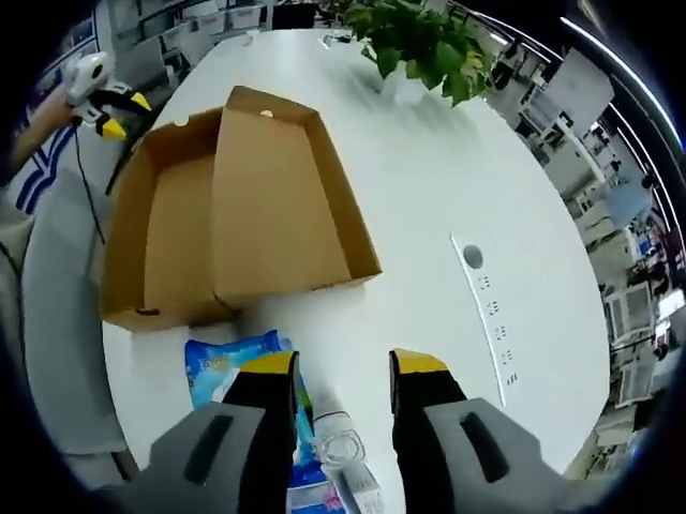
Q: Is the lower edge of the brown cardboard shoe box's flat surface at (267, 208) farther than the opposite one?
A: no
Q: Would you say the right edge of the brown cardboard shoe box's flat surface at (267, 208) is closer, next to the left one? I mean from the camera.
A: no
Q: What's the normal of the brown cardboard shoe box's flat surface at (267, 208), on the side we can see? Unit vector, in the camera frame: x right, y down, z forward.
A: [0.58, -0.43, -0.69]
